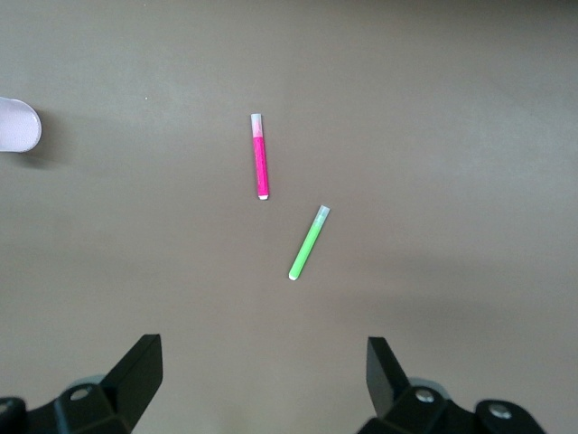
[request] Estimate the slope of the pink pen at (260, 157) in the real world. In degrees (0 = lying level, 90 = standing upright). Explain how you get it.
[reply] Ends: lower (264, 199); upper (255, 114)
Axis, upper to lower (right, down, forward): (0.09, 0.99, 0.14)
Up: (-0.02, 0.15, -0.99)
Result: 1°.
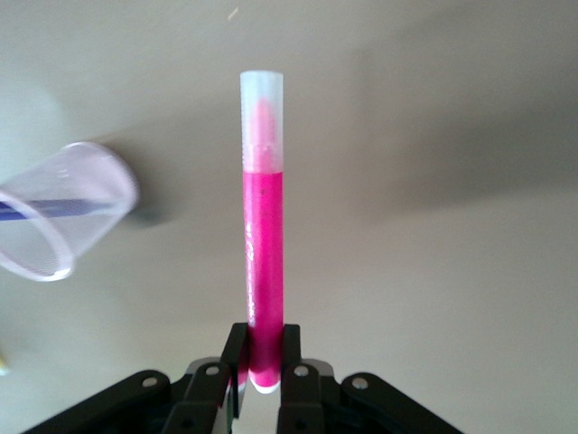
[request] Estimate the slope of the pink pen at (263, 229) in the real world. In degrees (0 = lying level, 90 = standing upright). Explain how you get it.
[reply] Ends: upper (262, 71); lower (265, 392)
Axis, lower to upper (right, down, forward): (0.00, -0.98, -0.21)
Up: (-0.24, 0.57, -0.79)
Result: 23°.
